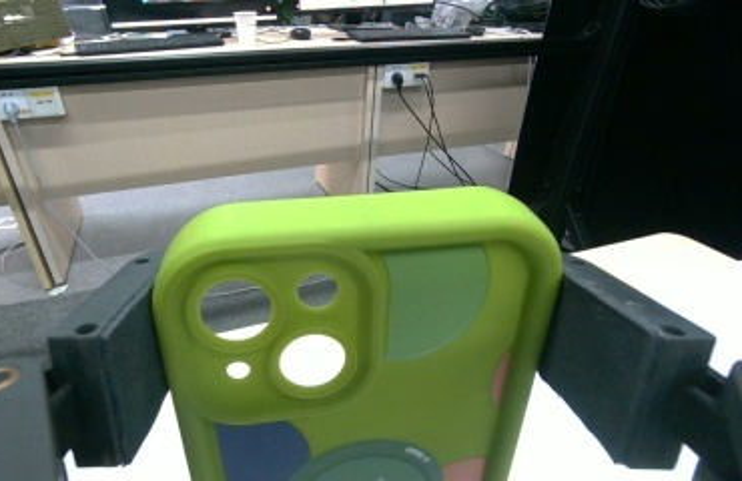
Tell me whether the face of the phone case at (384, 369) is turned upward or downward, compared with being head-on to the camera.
downward
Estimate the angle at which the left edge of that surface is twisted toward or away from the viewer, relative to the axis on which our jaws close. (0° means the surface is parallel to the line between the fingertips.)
toward the viewer by 5 deg
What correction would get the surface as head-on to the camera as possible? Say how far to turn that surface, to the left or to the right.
turn it to the left by 15 deg
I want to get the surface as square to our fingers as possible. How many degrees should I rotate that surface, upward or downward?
turn it upward by 3 deg
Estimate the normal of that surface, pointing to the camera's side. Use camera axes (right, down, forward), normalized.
[0.20, 0.35, -0.92]
